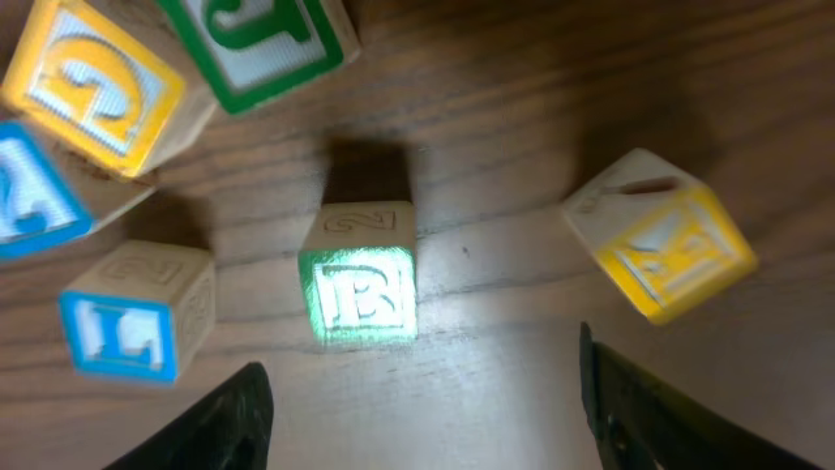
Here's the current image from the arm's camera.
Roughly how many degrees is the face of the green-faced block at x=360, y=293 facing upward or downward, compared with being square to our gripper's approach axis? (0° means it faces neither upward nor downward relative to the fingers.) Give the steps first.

Normal (right, down, forward): [0.00, 0.44, -0.90]
Fingers: [0.00, -0.42, 0.91]
Result: 1 deg down

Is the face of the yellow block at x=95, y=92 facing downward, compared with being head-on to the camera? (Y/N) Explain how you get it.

Normal (right, down, forward): [0.01, 0.45, -0.89]
Result: Y

